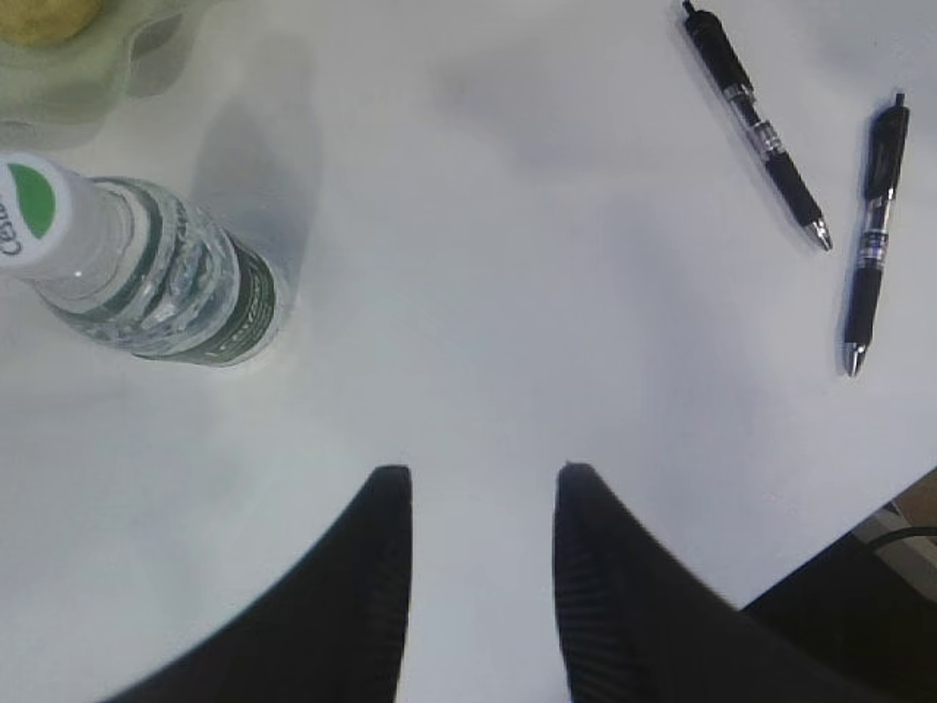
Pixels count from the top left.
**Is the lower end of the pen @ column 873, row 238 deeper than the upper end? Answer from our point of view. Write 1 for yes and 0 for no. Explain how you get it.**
Ends: lower column 852, row 375; upper column 895, row 93
Axis, upper to lower (right, down, forward): [-0.20, 0.98, -0.07]
Result: 0

